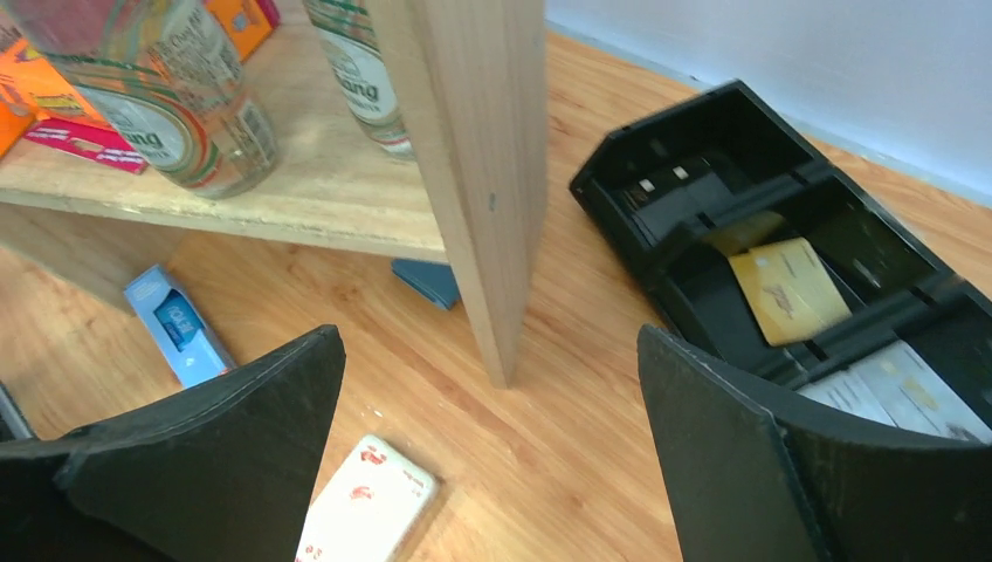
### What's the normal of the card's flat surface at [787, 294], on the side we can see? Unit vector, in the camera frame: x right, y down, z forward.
x=-0.10, y=-0.49, z=-0.86

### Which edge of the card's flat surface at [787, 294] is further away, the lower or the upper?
The upper edge.

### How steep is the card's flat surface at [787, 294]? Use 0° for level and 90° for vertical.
1°.

